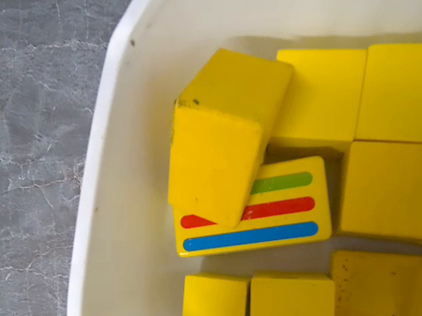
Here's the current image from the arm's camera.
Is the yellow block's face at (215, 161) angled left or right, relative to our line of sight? left
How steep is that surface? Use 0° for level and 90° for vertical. 44 degrees
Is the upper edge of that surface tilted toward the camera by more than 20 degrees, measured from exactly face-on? yes
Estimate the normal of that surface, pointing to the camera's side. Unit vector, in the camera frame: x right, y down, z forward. x=-0.29, y=0.49, z=-0.82
